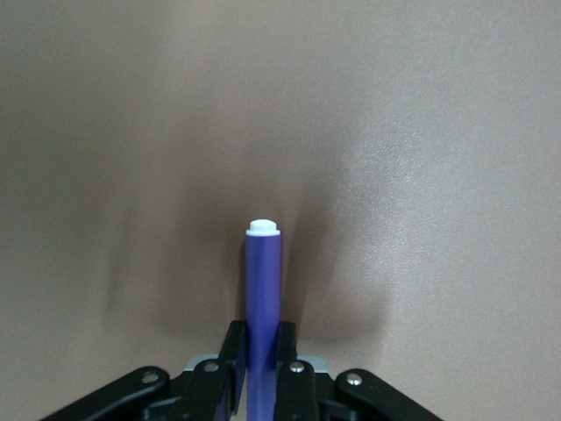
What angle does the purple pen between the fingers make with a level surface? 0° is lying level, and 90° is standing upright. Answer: 3°.
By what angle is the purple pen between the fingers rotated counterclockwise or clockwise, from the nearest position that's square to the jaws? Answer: 3° CW.
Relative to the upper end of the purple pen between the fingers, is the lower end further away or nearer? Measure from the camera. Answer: Further away.
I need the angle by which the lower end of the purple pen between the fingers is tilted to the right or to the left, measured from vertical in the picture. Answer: 1° left.
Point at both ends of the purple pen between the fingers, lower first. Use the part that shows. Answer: (261, 420) and (264, 219)
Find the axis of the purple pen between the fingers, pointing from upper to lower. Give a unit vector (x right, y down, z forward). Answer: (-0.02, 0.99, 0.10)
